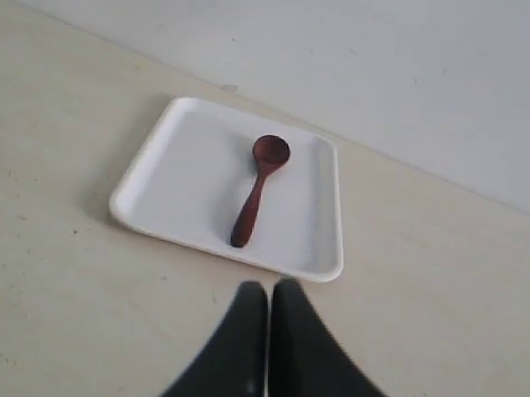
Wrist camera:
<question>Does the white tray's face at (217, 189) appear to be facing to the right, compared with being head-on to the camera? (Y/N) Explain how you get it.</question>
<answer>Normal (right, down, forward): x=0.29, y=-0.80, z=-0.53
Result: Y</answer>
